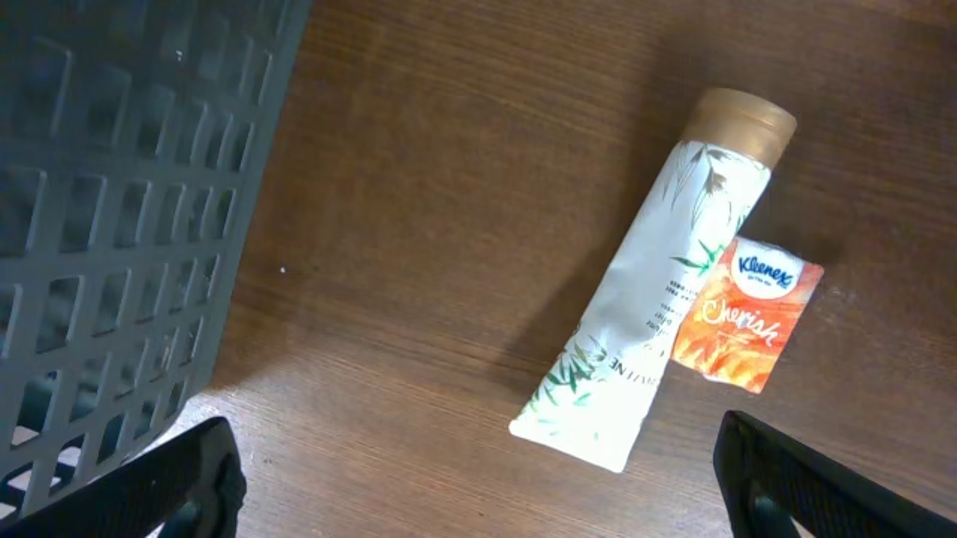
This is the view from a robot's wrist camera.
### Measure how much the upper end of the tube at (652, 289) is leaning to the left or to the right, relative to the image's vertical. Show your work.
Ends: upper (754, 97); lower (559, 463)
Result: right by 28°

